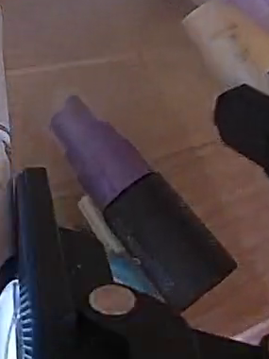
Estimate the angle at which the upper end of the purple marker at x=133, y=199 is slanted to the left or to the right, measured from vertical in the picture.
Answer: 37° to the left
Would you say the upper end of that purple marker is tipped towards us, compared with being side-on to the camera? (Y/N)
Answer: N
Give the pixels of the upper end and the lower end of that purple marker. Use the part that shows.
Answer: x=61, y=104 and x=205, y=293
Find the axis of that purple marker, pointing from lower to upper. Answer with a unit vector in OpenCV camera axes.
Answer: x=-0.59, y=-0.76, z=0.28
